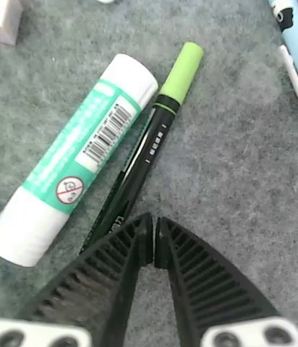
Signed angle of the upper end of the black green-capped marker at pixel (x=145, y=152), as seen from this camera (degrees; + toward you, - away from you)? -6
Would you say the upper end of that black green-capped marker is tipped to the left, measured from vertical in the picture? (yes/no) no
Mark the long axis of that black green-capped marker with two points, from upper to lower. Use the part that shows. (x=197, y=45) and (x=92, y=258)
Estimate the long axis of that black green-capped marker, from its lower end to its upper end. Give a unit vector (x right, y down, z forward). [0.44, -0.90, 0.04]
